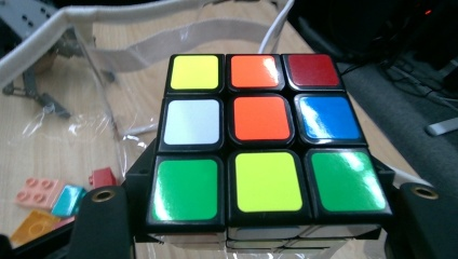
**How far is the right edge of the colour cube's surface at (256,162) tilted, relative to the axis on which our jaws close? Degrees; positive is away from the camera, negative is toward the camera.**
-1

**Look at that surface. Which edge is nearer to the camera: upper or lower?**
Lower

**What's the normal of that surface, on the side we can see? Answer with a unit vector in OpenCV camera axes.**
[-0.01, -0.51, -0.86]

